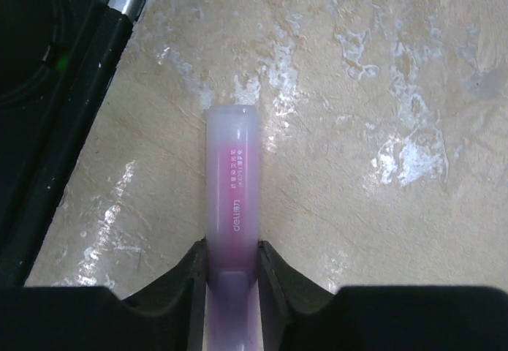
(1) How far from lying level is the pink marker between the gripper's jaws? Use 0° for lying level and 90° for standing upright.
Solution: 2 degrees.
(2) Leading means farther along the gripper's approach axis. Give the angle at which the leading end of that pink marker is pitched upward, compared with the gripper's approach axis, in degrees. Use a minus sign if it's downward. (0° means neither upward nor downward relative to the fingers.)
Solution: 44
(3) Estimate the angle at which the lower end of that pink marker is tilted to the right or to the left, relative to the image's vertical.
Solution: Left by 1 degree.
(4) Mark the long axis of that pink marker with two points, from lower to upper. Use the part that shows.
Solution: x=231, y=350 and x=233, y=105
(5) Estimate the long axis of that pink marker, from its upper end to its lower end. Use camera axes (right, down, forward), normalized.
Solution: [-0.01, 1.00, 0.00]
